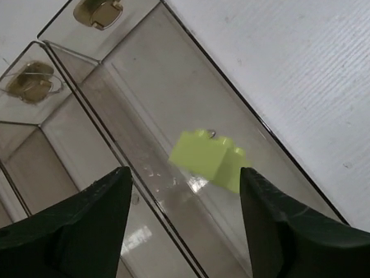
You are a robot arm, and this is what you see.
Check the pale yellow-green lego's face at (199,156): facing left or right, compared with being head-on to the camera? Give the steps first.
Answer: Normal (right, down, forward): (-0.39, -0.04, -0.92)
Result: left
